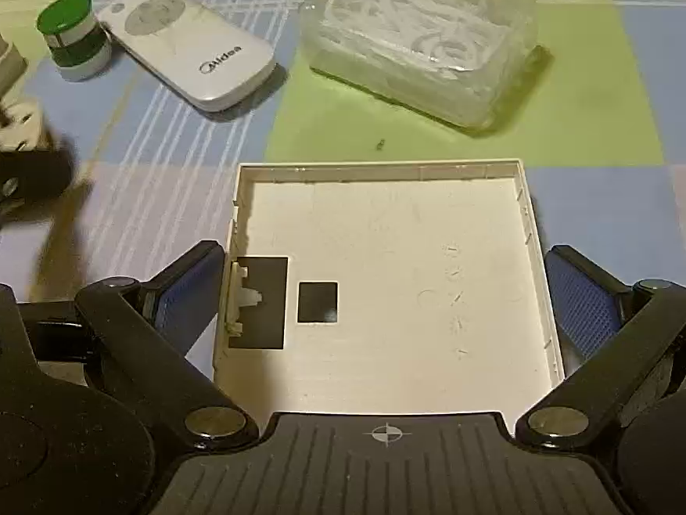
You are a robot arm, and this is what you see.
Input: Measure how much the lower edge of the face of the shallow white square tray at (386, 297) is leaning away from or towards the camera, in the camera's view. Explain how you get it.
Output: Normal (right, down, forward): (-0.07, -0.46, -0.89)
Result: 23 degrees towards.
